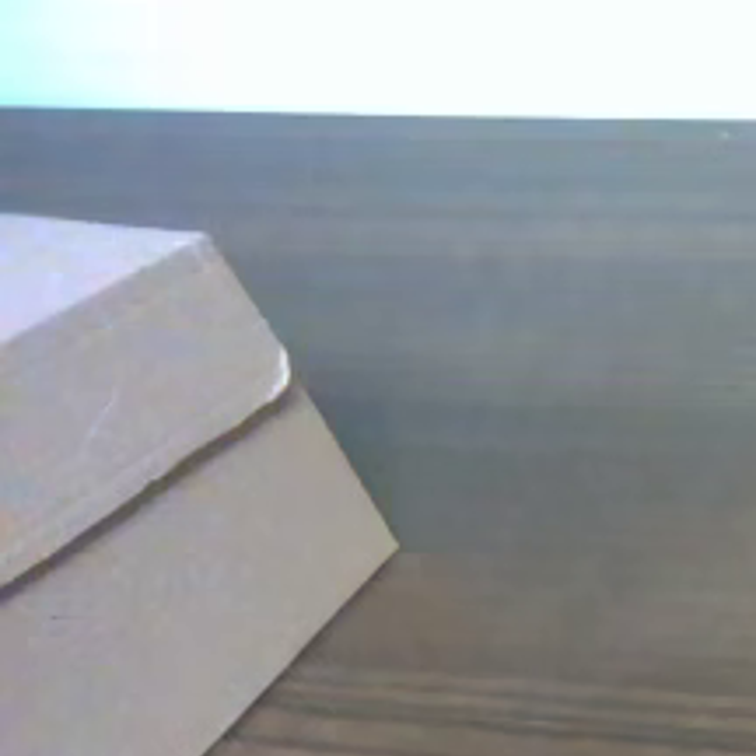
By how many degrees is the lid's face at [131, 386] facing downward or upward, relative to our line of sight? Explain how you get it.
Normal (right, down, forward): x=0.73, y=0.03, z=-0.68
Result: 2° down

